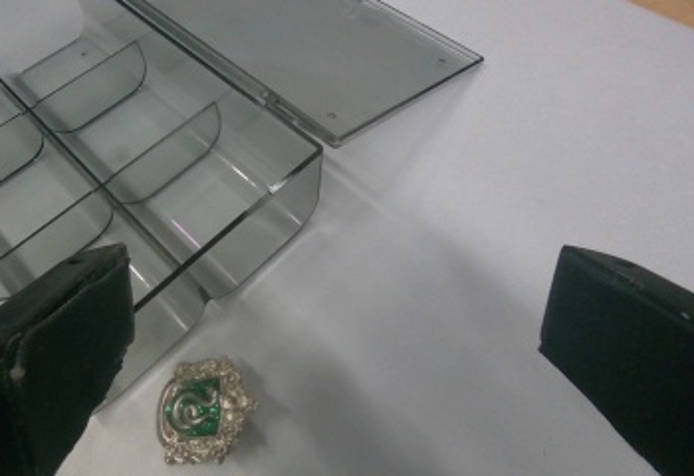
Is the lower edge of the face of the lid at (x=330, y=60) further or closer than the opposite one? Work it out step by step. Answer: Normal (right, down, forward): (0.07, -0.45, -0.89)
Result: closer
